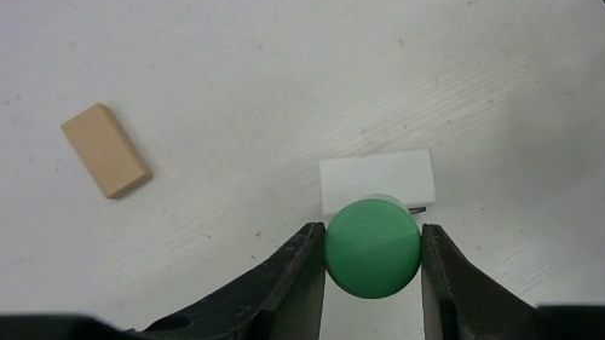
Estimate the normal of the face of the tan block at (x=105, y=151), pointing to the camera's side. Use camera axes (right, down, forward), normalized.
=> [-0.17, -0.11, -0.98]
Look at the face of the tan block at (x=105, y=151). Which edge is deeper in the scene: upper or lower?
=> the upper edge
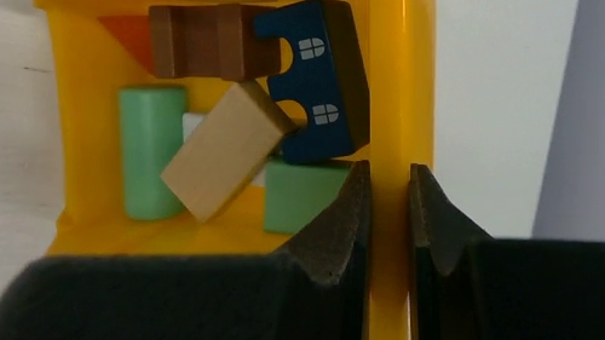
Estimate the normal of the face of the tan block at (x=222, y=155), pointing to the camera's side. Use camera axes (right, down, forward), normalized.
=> [-0.42, 0.27, -0.86]
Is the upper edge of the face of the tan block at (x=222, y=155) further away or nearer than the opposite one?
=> nearer
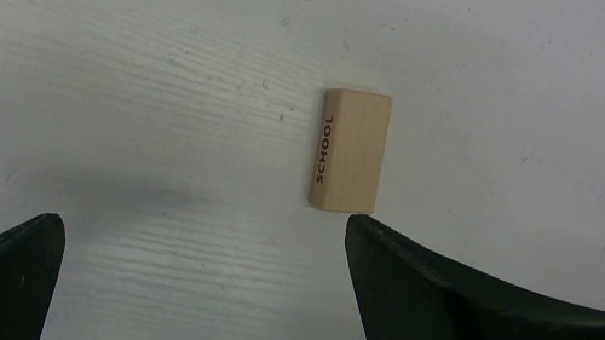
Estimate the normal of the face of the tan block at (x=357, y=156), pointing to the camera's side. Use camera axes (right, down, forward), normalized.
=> [0.41, 0.12, -0.90]
